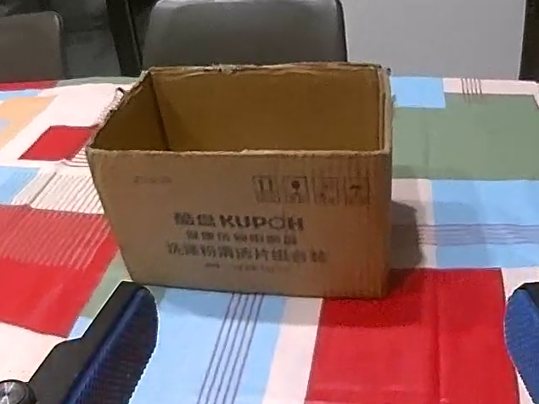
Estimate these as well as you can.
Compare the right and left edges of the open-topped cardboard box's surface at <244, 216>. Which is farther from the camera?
left
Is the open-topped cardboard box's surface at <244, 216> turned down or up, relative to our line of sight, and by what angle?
down by 43 degrees
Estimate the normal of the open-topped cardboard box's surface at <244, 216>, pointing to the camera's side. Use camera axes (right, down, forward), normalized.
(-0.18, 0.64, -0.74)
